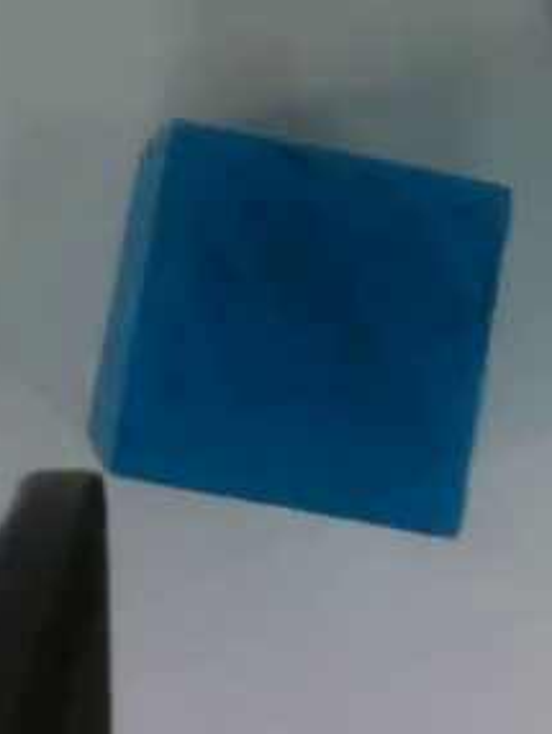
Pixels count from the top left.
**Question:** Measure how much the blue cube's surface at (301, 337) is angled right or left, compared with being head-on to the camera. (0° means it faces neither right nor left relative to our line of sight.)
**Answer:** 10° right

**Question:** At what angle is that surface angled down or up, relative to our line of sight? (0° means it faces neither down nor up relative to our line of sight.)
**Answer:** 2° down

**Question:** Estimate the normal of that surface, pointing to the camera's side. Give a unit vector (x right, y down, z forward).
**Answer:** (0.16, 0.05, -0.99)

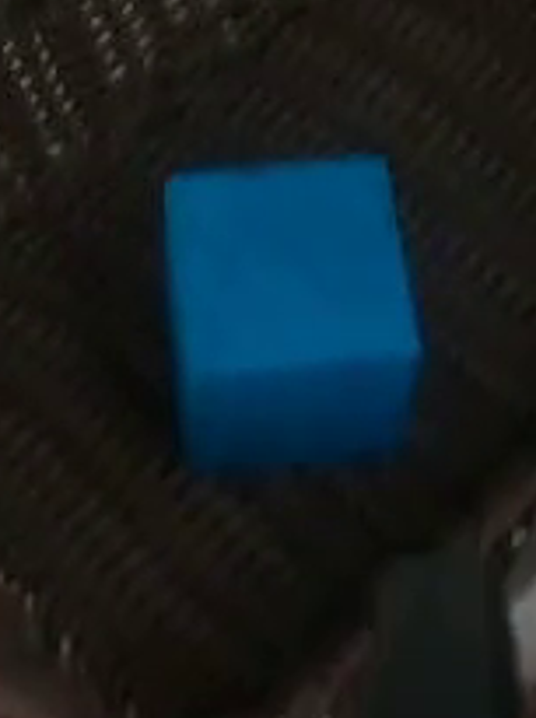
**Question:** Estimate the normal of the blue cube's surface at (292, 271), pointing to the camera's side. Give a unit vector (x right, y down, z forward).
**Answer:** (0.04, -0.45, -0.89)

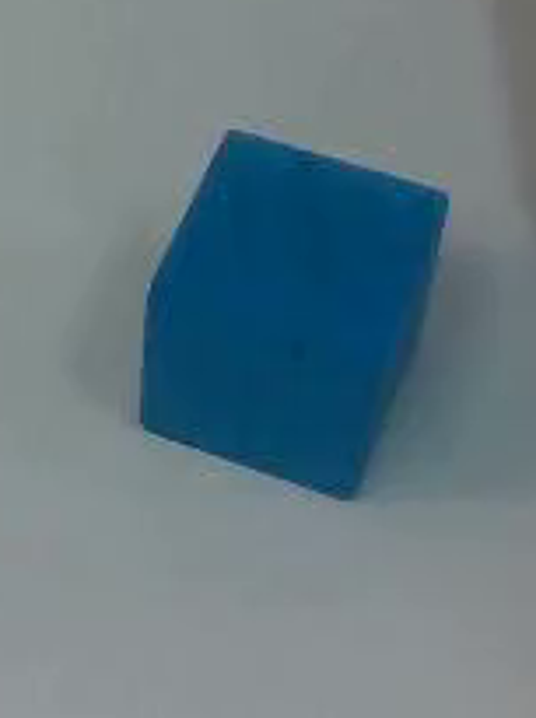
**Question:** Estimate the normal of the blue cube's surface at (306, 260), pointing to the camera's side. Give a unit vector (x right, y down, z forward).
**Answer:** (0.07, -0.58, -0.81)

